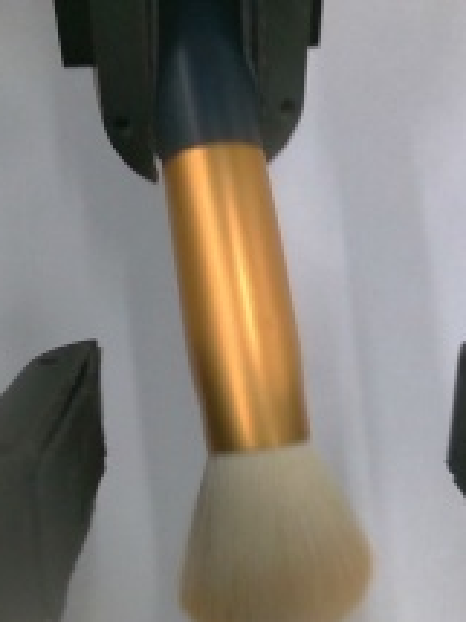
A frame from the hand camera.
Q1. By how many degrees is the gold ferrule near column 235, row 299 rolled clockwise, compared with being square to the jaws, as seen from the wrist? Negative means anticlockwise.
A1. -10

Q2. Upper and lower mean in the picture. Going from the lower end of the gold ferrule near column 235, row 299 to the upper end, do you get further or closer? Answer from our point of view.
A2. Further.

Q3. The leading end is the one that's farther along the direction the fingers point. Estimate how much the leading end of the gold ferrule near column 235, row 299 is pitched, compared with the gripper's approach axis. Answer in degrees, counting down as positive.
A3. -67

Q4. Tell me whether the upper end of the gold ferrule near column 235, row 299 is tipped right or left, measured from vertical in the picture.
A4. Left.

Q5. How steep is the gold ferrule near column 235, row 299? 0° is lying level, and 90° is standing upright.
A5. 2 degrees.

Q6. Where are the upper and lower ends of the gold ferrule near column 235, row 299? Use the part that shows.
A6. column 210, row 143 and column 258, row 449

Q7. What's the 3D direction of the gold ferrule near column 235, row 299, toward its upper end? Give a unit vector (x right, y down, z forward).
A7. [-0.15, -0.98, 0.15]

